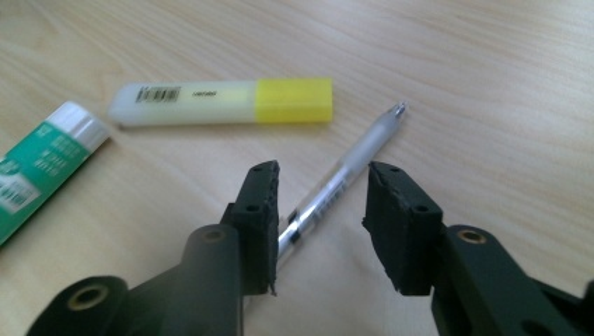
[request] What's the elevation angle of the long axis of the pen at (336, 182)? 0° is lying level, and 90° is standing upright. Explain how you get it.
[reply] Ends: lower (268, 259); upper (405, 102)
Axis, upper to lower (right, down, forward): [-0.65, 0.67, -0.37]
Up: [-0.05, -0.49, -0.87]
Result: 1°
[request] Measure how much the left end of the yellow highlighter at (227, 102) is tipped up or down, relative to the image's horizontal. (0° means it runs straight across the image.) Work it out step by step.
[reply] Ends: left (107, 106); right (332, 99)
Result: 2° down
